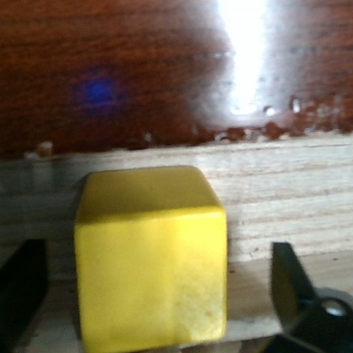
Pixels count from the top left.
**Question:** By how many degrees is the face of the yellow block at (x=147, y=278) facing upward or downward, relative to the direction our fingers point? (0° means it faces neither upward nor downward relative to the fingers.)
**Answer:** 0 degrees

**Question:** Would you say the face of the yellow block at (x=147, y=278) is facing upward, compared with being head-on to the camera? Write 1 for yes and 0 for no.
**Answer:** 0

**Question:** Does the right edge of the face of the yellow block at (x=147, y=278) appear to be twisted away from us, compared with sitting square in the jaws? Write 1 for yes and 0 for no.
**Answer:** 1

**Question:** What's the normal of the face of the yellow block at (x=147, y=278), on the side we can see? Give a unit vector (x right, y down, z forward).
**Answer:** x=0.18, y=0.28, z=-0.95

